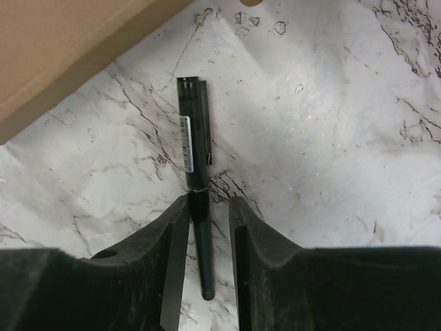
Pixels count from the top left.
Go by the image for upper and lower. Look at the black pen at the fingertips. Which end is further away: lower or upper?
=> Lower.
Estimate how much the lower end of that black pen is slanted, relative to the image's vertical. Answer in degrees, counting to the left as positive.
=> -4
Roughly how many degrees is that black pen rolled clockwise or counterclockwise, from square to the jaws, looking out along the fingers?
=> 3° CCW.
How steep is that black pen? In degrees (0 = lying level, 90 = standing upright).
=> 2°.
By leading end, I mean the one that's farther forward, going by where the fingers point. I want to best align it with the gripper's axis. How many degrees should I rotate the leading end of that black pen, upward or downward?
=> Turn it 61° down.
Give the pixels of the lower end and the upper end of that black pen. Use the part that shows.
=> (208, 300) and (191, 77)
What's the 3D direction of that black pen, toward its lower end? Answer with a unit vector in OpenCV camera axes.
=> x=0.04, y=0.93, z=0.36
